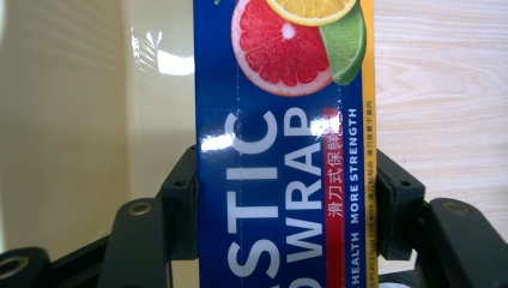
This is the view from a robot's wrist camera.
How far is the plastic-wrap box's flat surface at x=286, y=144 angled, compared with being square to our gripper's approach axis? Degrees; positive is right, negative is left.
1
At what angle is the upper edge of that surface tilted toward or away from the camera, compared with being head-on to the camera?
1° away from the camera
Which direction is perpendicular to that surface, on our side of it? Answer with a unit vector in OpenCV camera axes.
[0.02, -0.02, -1.00]
